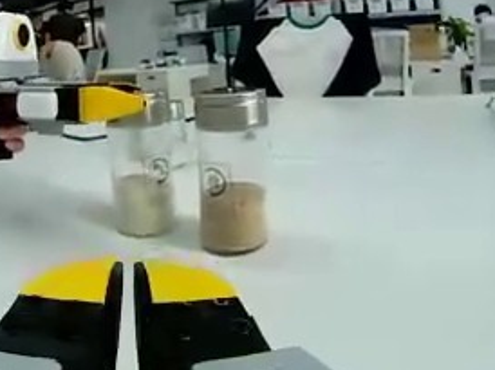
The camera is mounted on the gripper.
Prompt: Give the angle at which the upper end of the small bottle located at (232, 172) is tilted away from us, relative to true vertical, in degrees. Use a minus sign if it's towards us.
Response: -1

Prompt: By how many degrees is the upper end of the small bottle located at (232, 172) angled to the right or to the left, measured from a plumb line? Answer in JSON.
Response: {"direction": "right", "degrees": 2}

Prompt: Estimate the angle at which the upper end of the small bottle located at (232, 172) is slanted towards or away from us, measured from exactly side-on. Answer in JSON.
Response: {"direction": "towards", "degrees": 20}

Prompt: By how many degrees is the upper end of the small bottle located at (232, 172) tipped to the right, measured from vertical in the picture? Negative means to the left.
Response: 0

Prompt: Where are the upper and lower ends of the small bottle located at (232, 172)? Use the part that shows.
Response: (231, 91) and (230, 253)

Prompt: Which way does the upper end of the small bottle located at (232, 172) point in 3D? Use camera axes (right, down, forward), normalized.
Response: (0.01, -0.94, -0.35)

